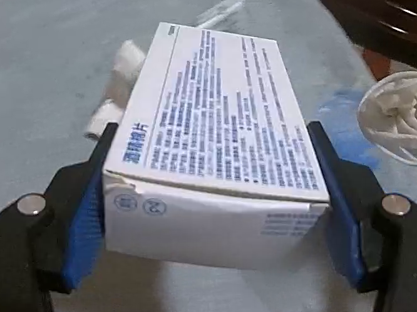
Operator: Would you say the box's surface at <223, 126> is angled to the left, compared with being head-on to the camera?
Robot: Nope.
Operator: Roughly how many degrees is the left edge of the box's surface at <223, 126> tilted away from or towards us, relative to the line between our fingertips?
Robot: 8° towards us.
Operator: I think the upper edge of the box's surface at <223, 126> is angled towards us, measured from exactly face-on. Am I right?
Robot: Nope.
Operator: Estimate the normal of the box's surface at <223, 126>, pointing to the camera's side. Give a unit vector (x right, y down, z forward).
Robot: (0.15, -0.75, -0.64)
